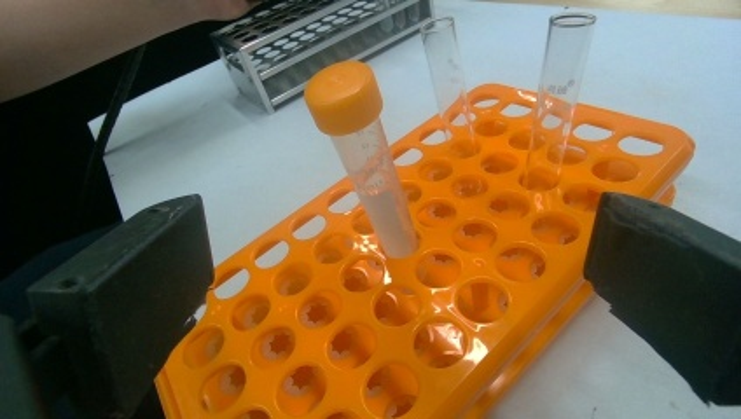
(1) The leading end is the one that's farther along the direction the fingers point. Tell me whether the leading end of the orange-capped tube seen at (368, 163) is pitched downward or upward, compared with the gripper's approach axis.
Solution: down
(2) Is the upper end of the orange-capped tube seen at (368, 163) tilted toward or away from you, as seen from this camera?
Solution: toward
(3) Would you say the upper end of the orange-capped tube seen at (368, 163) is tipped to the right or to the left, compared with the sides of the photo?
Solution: left
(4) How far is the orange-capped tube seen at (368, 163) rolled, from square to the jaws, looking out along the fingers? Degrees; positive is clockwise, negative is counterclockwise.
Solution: -18
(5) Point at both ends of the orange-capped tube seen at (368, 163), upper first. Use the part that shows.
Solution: (330, 65) and (404, 257)
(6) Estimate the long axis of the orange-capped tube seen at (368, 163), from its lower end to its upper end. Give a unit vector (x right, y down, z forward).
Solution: (-0.26, -0.59, -0.77)
